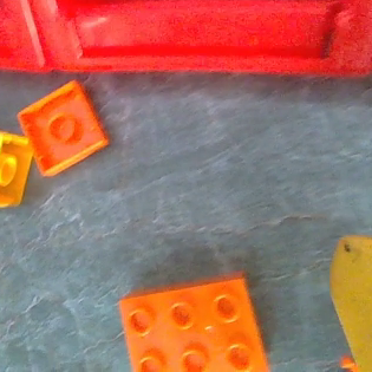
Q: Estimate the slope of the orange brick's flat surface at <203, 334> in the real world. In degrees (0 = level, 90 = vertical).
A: 4 degrees
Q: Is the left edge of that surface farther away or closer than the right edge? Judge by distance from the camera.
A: farther away
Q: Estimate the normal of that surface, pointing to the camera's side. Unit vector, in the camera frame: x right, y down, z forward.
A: x=-0.18, y=-0.05, z=-0.98
